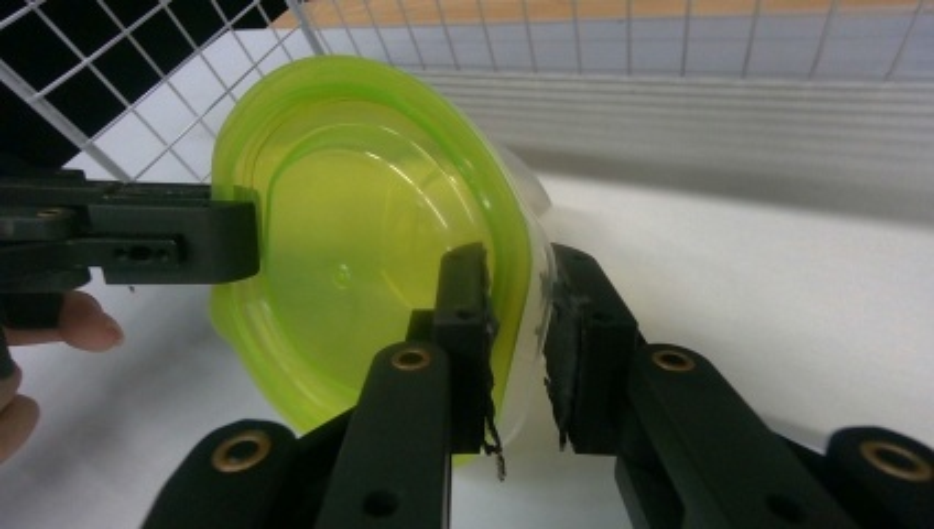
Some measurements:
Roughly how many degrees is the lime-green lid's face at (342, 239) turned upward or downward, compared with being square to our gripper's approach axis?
up by 9 degrees
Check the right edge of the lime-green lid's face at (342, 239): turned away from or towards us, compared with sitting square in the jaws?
towards
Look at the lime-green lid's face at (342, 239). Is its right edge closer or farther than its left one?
closer
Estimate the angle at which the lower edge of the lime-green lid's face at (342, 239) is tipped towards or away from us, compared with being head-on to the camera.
away by 7 degrees
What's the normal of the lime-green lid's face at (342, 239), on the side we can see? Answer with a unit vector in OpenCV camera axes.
x=-0.27, y=0.15, z=-0.95
